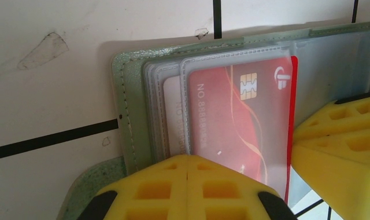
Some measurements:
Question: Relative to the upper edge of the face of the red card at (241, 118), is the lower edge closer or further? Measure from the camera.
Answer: further

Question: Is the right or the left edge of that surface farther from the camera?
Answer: the right edge

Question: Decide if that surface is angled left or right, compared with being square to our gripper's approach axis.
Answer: right

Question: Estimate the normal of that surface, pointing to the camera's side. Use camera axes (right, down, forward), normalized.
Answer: (0.46, 0.29, -0.84)

